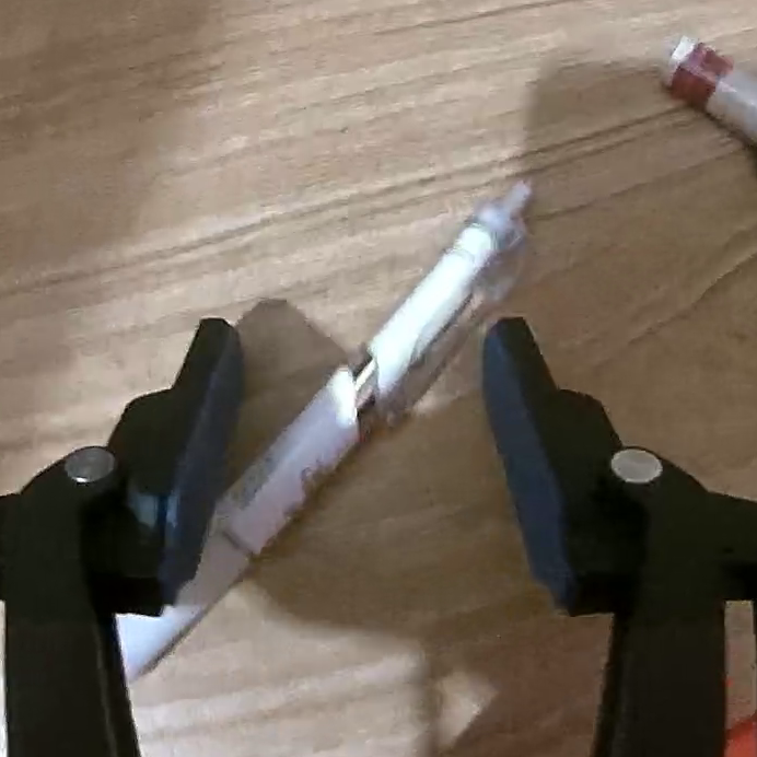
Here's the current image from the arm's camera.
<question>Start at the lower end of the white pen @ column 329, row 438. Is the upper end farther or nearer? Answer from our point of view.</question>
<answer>farther</answer>
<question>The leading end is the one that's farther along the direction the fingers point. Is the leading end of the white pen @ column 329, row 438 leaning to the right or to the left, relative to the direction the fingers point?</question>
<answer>right</answer>
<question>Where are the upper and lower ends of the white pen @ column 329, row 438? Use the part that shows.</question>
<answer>column 530, row 186 and column 113, row 669</answer>
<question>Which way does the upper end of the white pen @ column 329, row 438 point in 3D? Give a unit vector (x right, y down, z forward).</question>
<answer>(0.61, -0.75, 0.25)</answer>
